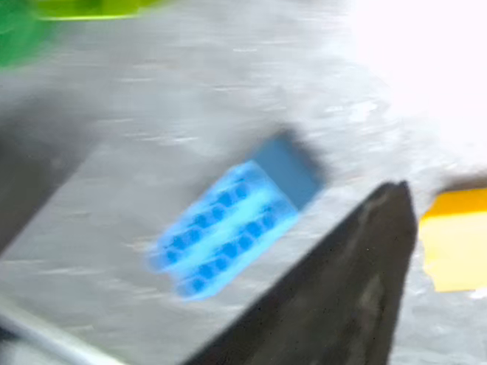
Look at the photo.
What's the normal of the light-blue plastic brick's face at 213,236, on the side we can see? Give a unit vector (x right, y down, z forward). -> x=-0.55, y=0.50, z=-0.67
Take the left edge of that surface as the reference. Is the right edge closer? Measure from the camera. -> yes
